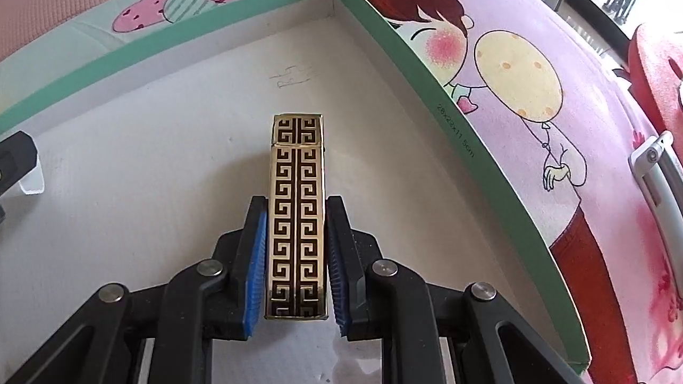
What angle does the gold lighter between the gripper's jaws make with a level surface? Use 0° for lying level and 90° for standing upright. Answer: 3 deg.
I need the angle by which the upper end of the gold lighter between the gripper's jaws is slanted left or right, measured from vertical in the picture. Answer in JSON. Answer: {"direction": "right", "degrees": 1}
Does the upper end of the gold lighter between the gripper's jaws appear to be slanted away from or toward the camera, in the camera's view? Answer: Away.
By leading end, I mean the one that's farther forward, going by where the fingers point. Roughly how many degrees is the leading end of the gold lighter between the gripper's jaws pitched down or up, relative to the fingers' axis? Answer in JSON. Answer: {"direction": "up", "degrees": 38}
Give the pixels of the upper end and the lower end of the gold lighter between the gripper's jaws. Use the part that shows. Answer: column 298, row 113 and column 296, row 320
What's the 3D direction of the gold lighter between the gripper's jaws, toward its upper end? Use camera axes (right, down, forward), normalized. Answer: x=-0.06, y=-0.91, z=0.42
